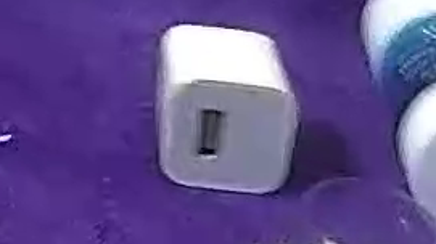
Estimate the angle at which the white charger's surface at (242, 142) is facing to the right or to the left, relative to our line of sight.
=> Right by 4 deg
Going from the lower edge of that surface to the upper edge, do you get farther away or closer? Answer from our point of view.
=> Closer
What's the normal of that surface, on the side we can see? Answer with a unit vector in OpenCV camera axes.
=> [0.05, 0.43, -0.90]
